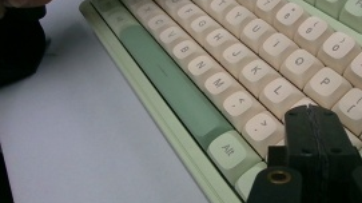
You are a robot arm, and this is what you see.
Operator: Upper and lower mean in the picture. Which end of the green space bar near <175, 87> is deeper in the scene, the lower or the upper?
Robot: upper
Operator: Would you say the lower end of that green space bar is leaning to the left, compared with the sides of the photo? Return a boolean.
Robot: false
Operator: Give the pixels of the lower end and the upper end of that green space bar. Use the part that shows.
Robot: <219, 139> and <126, 28>
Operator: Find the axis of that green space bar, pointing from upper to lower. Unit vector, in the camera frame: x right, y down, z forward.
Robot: x=0.44, y=0.57, z=-0.70
